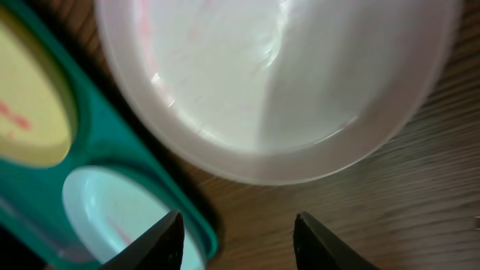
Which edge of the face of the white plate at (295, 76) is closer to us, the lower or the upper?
the upper edge
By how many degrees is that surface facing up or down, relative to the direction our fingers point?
down by 6°
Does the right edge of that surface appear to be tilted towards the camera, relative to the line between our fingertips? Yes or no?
yes
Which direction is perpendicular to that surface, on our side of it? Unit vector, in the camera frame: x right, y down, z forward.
(-0.27, 0.49, -0.83)
